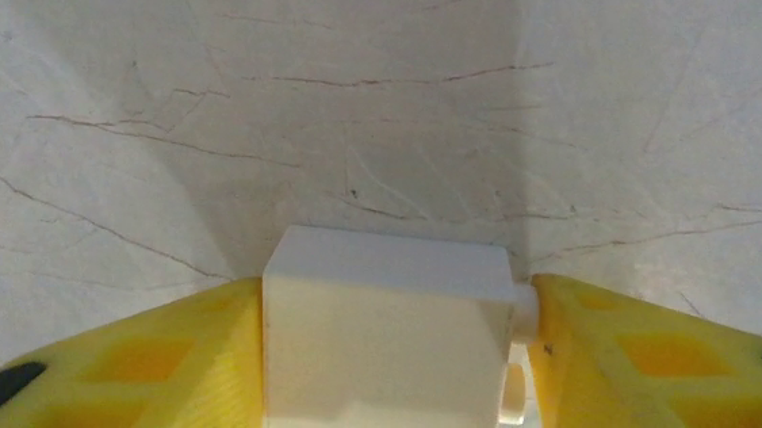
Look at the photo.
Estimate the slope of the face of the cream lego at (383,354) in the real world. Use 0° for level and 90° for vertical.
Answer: 4°
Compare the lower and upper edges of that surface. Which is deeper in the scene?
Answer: lower
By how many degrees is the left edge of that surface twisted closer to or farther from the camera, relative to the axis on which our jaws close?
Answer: farther by 3°
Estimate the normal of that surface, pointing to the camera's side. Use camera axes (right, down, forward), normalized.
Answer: [-0.08, 0.40, -0.91]
